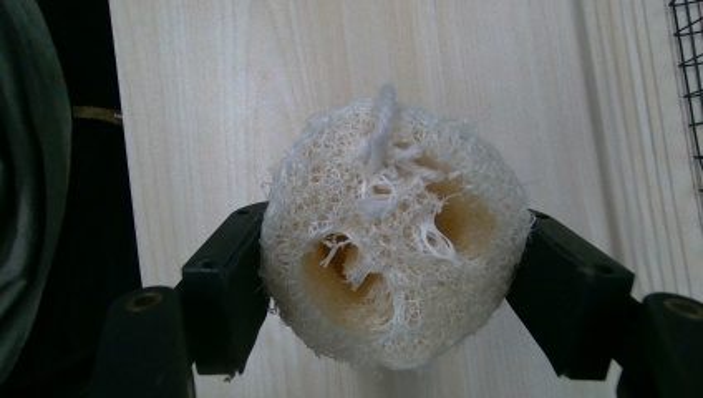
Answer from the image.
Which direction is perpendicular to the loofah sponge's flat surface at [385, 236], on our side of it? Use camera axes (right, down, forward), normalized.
[0.02, 0.16, -0.99]
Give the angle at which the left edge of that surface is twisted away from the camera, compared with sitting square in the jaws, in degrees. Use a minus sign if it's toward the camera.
-1
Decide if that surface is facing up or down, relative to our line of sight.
Down.
